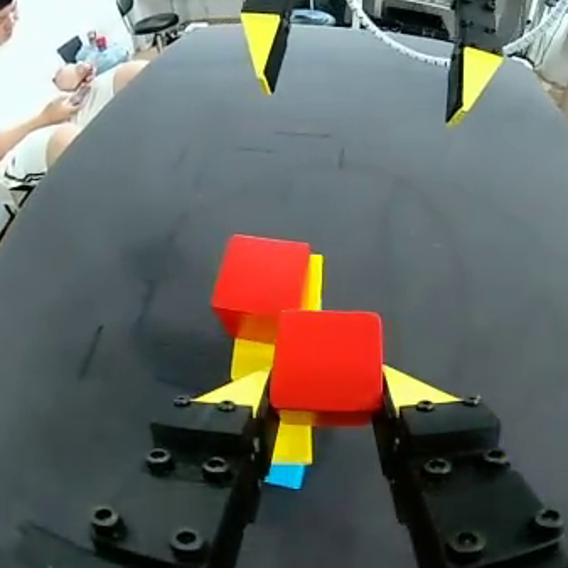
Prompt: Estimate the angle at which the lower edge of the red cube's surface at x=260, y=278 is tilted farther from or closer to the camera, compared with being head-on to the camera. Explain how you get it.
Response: Normal (right, down, forward): (-0.01, -0.48, -0.88)
Result: Closer by 29°.

